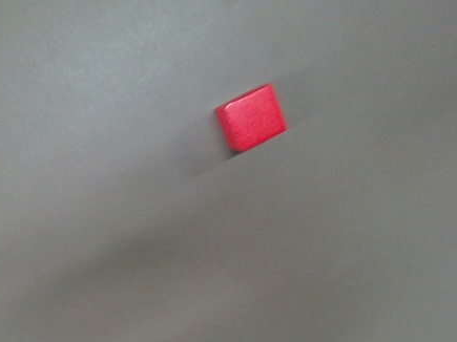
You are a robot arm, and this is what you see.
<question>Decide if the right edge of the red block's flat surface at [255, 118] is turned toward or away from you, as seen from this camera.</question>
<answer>away from me</answer>
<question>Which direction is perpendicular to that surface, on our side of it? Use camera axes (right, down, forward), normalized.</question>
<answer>x=0.24, y=0.11, z=-0.96</answer>
